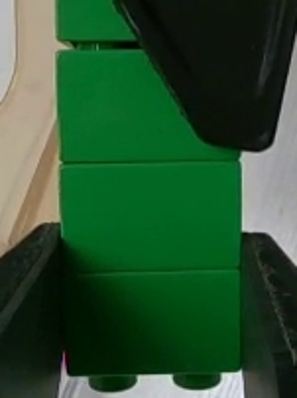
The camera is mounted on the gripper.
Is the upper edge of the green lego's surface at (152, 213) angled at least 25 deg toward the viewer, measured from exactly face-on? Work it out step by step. Normal (right, down, forward): x=-0.01, y=0.23, z=-0.97
Result: No.
